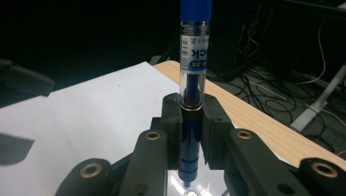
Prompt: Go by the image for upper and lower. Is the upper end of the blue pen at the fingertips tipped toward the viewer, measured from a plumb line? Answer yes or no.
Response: no

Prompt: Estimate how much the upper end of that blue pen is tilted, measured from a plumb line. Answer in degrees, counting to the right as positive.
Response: -6

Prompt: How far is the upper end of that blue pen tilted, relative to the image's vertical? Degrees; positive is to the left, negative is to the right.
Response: -2

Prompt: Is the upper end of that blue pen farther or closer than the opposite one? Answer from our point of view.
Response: closer

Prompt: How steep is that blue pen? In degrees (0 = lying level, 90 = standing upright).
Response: 73 degrees

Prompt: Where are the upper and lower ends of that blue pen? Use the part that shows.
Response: (x=196, y=0) and (x=189, y=187)

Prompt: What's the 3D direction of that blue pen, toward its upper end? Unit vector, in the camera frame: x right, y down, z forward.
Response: x=-0.01, y=-0.93, z=-0.38

